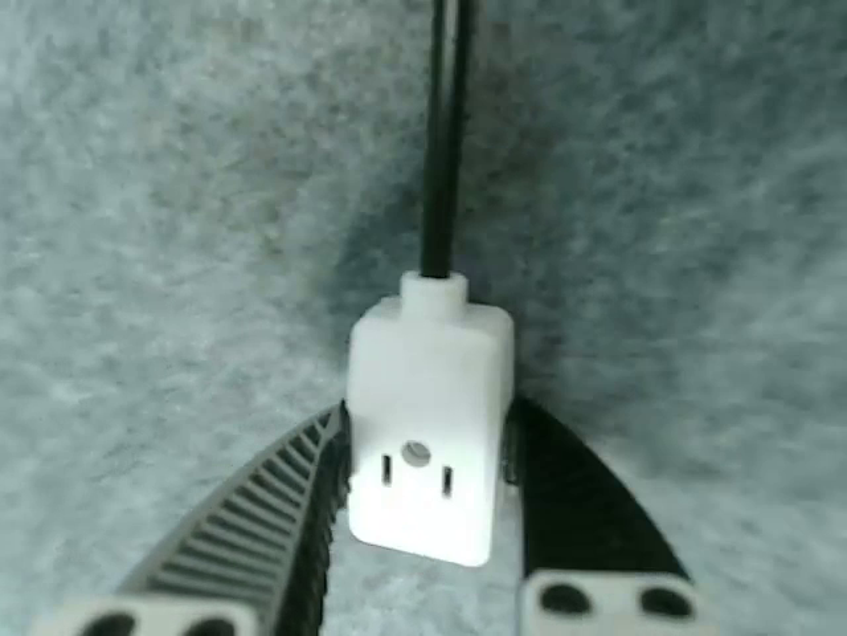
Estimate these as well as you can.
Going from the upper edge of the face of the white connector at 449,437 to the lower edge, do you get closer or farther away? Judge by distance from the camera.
Farther away.

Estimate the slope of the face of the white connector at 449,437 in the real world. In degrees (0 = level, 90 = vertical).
6 degrees.

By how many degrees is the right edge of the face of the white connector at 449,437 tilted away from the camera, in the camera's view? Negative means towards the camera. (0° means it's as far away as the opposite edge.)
-17

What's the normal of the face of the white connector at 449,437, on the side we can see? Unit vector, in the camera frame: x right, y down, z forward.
(-0.30, 0.23, -0.93)

